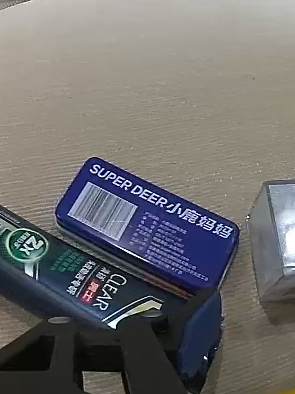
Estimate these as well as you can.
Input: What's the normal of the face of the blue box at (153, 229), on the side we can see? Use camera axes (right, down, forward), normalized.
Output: [0.01, -0.48, -0.88]
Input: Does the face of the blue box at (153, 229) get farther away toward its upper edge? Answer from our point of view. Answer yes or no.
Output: Yes.
